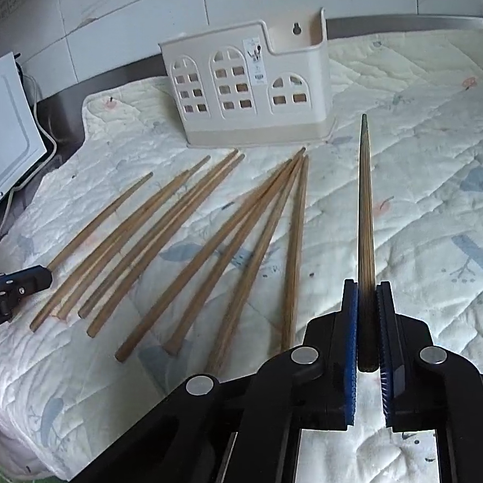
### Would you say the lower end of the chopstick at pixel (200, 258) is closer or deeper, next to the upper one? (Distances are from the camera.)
closer

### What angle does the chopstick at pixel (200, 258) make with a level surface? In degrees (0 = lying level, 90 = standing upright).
1 degree

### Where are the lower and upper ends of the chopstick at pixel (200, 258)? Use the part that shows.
(119, 361) and (291, 160)

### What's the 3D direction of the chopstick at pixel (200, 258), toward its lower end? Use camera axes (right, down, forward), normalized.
x=-0.58, y=0.67, z=-0.46

